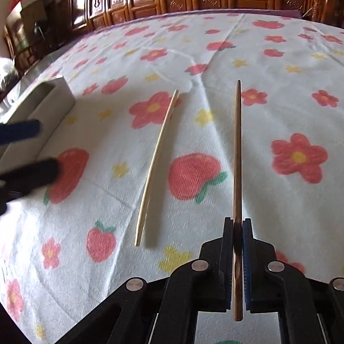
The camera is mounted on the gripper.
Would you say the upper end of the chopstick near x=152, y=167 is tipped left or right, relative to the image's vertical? right
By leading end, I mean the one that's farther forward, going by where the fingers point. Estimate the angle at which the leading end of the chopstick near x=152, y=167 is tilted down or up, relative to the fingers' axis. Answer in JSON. {"direction": "up", "degrees": 43}
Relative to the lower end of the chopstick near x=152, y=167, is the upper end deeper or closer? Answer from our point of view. deeper
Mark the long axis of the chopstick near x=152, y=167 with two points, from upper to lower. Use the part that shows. x=177, y=89 and x=136, y=246
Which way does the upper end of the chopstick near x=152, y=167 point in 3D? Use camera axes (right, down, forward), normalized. x=0.17, y=-0.84, z=0.51
